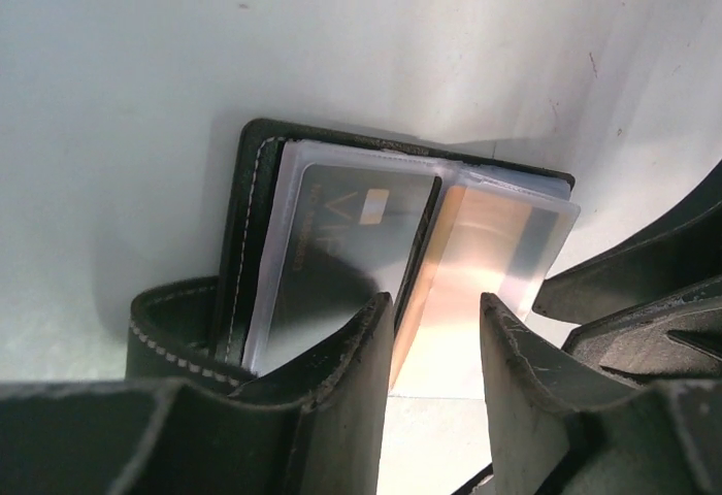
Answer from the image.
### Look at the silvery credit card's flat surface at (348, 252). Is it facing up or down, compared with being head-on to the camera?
Down.

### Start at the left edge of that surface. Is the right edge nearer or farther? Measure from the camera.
Farther.

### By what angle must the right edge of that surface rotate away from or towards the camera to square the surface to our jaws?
Turn it 43° towards the camera.

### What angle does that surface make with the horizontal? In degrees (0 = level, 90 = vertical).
1°.

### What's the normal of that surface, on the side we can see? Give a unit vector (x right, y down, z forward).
x=0.58, y=0.43, z=-0.69

